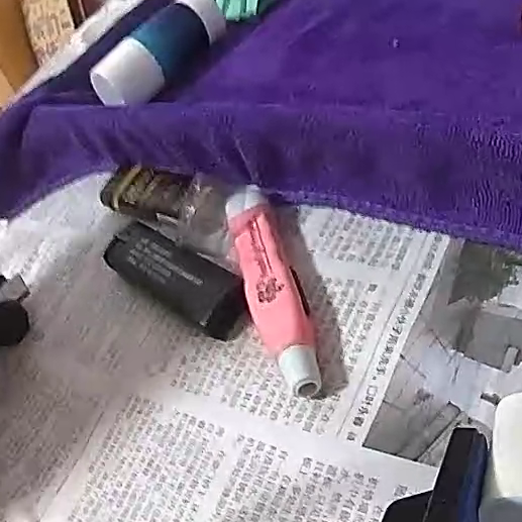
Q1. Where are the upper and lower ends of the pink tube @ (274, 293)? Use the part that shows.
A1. (239, 189) and (313, 396)

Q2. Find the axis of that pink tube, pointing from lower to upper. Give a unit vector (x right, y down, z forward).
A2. [-0.23, -0.64, 0.73]

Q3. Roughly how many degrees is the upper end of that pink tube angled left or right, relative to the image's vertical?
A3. 20 degrees left

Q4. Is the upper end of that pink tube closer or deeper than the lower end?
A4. deeper

